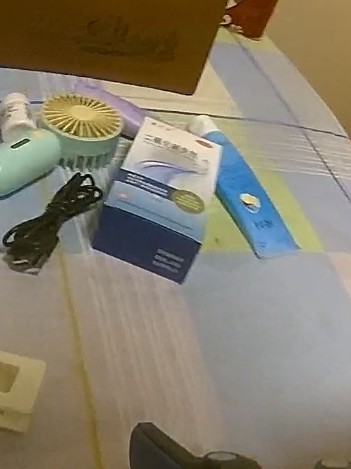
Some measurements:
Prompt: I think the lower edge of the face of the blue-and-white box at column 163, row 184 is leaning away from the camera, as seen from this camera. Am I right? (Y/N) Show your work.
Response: Normal (right, down, forward): (0.33, -0.69, -0.64)
Result: N

